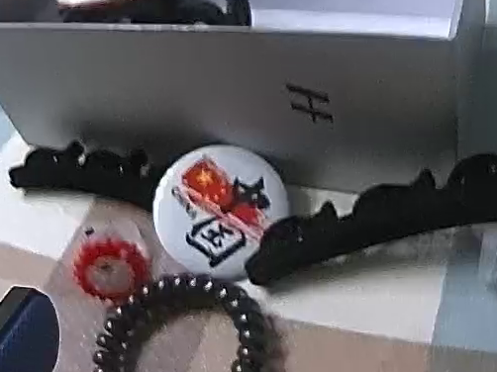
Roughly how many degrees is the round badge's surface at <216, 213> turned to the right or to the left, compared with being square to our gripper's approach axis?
3° to the right.
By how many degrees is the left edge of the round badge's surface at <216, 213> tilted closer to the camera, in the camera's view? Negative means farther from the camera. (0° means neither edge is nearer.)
-6
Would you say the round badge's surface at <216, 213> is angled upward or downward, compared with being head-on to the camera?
Upward.
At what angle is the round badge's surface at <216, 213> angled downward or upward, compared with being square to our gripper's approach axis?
37° upward.
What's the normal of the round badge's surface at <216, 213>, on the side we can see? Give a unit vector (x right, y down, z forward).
[-0.05, -0.26, -0.96]
